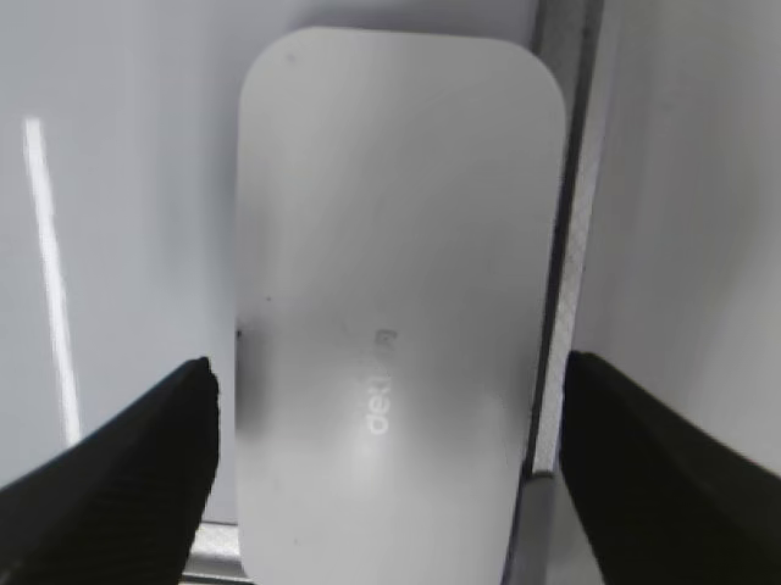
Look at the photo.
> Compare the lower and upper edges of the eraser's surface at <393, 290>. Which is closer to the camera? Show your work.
Normal (right, down, forward): (-0.05, 0.26, -0.97)
Result: The upper edge
